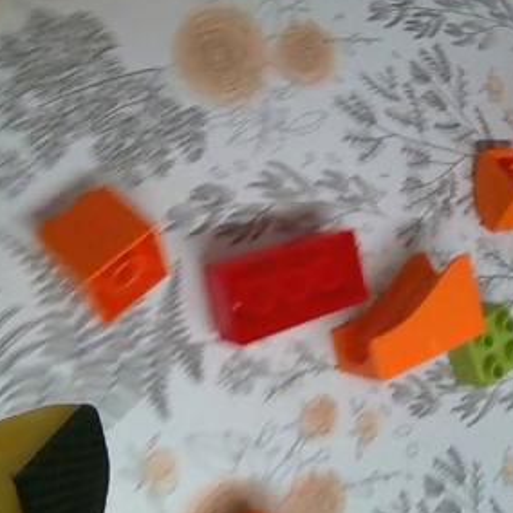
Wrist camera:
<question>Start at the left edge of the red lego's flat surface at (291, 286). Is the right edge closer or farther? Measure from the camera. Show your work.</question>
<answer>Normal (right, down, forward): x=0.46, y=0.03, z=-0.89
Result: farther</answer>
